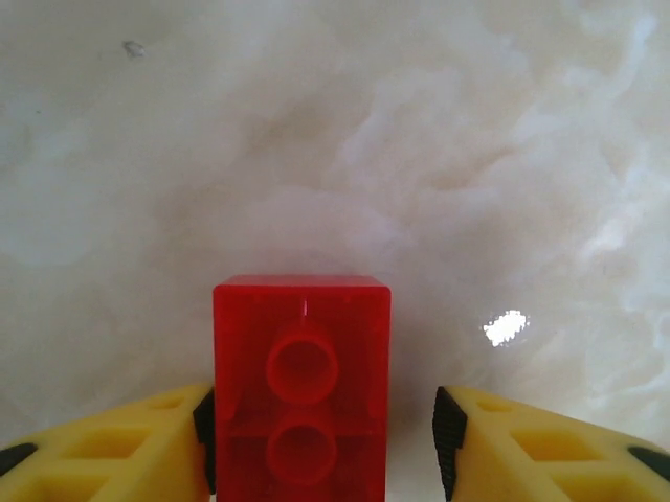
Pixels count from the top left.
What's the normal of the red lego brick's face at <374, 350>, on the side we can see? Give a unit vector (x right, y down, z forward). [-0.01, 0.09, -1.00]
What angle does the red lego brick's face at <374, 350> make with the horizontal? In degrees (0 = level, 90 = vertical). 5°
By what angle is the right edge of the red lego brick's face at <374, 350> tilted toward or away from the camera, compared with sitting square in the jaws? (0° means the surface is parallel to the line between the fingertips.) Toward by 1°
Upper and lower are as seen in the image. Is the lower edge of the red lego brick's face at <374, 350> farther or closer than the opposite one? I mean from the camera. Farther
